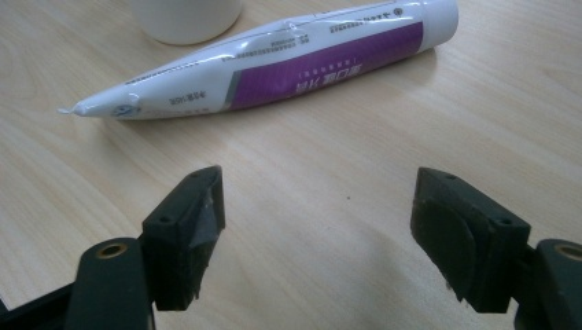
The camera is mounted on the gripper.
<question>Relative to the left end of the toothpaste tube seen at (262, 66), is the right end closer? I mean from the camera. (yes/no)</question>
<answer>no</answer>
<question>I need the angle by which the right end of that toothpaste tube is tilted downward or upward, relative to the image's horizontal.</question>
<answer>upward by 15°</answer>
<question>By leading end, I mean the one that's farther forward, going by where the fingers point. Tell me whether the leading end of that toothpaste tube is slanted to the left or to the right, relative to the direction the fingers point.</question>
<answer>to the right</answer>
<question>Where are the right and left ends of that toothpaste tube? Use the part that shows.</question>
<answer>(457, 14) and (66, 121)</answer>
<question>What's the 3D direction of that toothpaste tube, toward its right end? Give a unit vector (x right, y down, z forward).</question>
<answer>[0.93, -0.32, 0.17]</answer>
